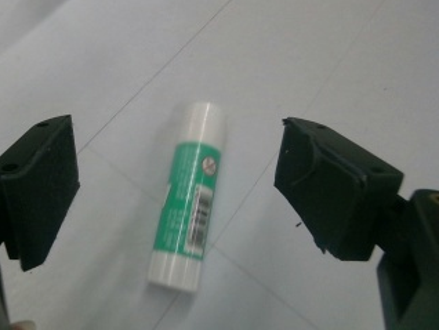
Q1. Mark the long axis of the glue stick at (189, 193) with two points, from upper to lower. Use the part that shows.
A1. (208, 102) and (169, 287)

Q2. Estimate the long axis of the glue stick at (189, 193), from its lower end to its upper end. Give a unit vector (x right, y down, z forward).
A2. x=0.16, y=-0.91, z=0.38

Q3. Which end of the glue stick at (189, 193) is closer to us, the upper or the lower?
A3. lower

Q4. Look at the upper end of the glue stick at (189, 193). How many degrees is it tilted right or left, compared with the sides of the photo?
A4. right by 12 degrees

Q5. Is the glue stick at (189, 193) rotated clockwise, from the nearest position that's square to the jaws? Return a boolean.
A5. true

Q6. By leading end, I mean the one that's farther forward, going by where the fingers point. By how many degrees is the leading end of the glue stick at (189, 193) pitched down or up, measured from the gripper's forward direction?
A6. up by 52 degrees

